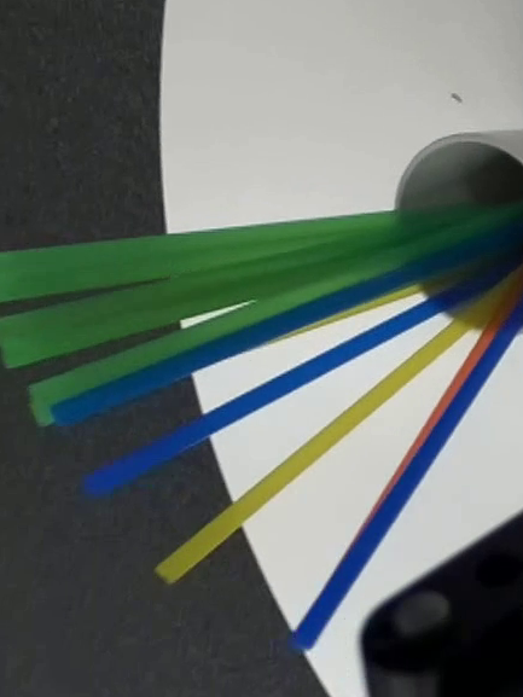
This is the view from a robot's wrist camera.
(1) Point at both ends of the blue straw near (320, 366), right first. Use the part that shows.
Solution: (512, 266) and (85, 489)
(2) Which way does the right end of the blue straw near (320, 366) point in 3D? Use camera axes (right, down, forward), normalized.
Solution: (0.87, -0.46, 0.18)
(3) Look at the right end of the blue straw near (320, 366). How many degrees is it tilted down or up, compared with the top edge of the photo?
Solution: up by 28 deg
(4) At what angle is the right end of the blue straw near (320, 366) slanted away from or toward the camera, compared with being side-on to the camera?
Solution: away by 13 deg
